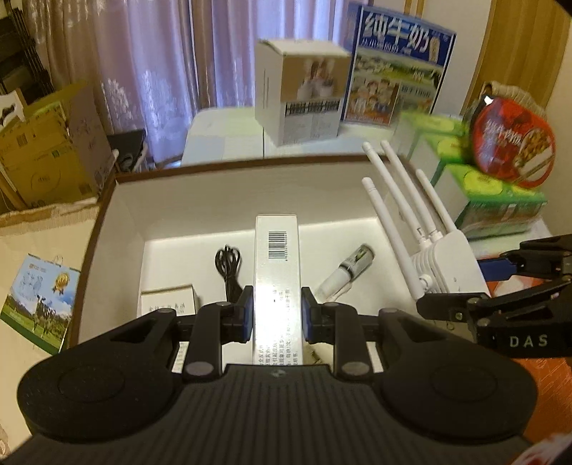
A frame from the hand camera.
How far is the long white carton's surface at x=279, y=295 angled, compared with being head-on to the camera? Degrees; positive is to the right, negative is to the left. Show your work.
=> Normal (right, down, forward): (0.02, -0.48, -0.88)
Result: 0
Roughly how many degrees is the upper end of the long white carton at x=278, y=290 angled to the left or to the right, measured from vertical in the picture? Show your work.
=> Ends: upper x=279, y=214; lower x=278, y=365
Result: 0 degrees
